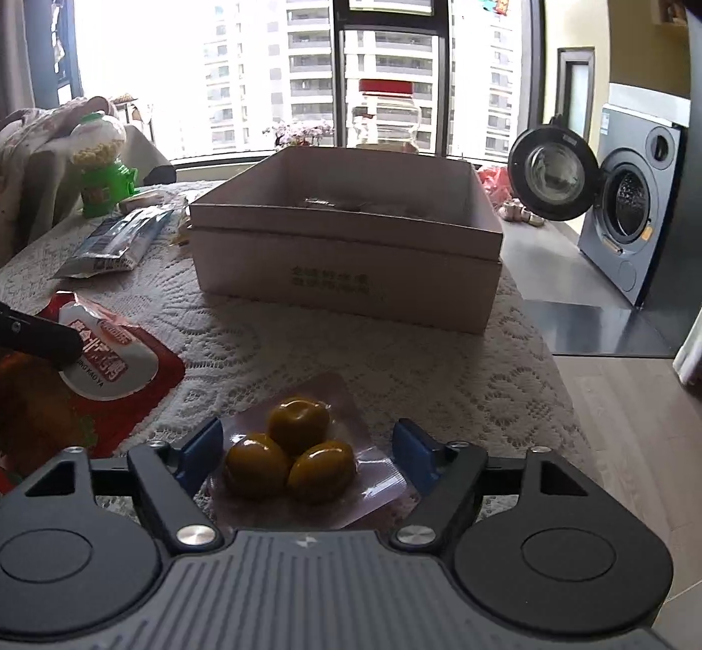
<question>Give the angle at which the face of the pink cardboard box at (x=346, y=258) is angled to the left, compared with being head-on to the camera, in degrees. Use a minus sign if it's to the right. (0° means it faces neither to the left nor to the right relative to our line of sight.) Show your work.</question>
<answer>Normal (right, down, forward): x=-0.20, y=0.54, z=-0.82
Result: 13</answer>
